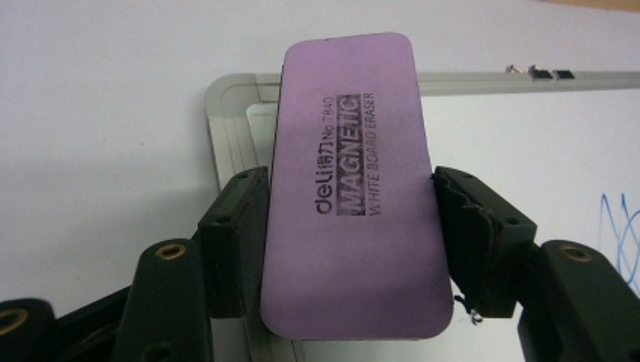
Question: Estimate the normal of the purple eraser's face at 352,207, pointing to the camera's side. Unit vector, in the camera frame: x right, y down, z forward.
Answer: (-0.10, -0.41, -0.91)

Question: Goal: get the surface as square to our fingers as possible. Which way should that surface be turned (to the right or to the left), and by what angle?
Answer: Turn it 7° right.

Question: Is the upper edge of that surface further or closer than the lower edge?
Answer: Further.

